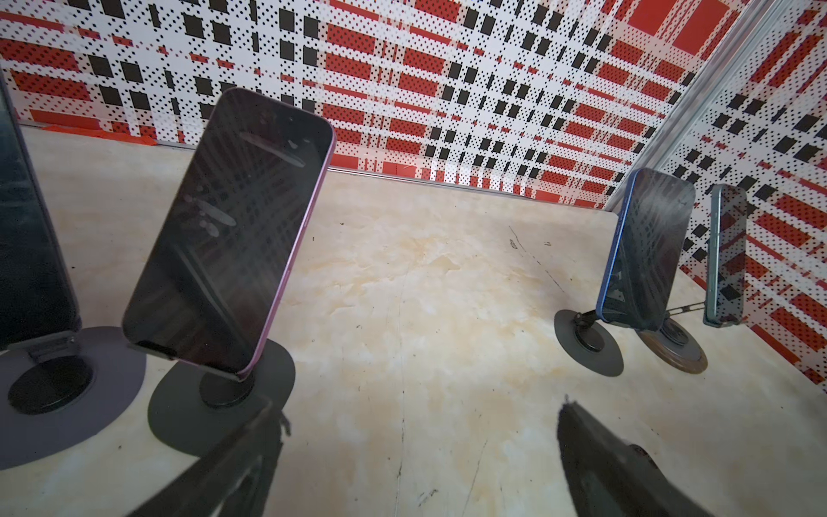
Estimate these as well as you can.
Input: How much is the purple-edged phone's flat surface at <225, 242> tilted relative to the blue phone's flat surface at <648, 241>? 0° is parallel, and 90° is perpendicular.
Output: 13°.
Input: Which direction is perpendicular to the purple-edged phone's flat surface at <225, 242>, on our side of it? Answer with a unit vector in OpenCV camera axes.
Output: [0.10, -0.11, -0.99]
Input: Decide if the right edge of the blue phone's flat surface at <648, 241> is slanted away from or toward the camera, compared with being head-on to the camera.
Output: Away from the camera.
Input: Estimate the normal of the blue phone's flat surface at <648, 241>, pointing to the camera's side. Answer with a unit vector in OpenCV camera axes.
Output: [0.12, 0.12, -0.99]
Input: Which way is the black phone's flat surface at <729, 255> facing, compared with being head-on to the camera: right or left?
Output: Right.
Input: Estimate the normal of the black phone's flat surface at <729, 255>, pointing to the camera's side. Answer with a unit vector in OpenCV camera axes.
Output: [0.41, 0.03, -0.91]
